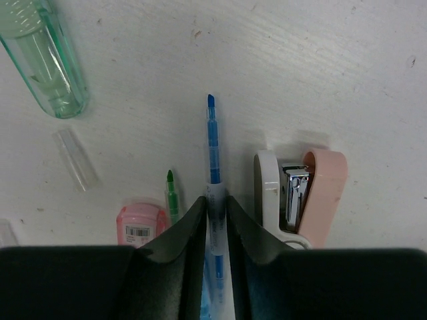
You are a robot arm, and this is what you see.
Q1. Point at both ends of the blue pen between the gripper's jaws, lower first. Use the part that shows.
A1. 221,302 and 211,94

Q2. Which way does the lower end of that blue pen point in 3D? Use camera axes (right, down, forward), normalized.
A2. x=0.05, y=0.94, z=0.32

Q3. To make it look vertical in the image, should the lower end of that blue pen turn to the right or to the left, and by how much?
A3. Turn it 3 degrees to the left

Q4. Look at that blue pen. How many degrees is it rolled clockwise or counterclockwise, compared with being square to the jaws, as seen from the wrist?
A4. 3 degrees counterclockwise

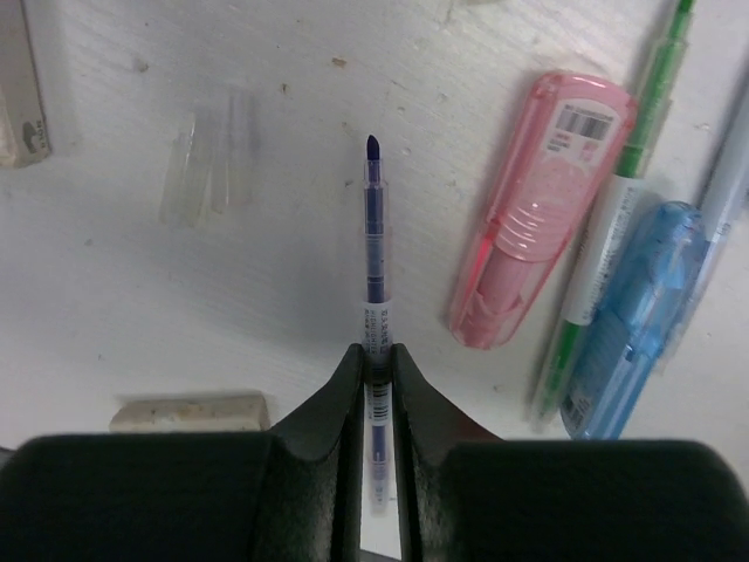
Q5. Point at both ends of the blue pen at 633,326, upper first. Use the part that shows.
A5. 691,204 and 578,440

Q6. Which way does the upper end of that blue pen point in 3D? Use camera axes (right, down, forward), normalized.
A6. x=0.19, y=-0.90, z=-0.39

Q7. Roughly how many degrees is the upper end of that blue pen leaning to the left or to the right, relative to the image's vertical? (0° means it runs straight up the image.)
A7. 26 degrees to the right

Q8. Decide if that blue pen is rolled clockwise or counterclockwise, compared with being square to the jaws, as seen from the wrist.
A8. Clockwise

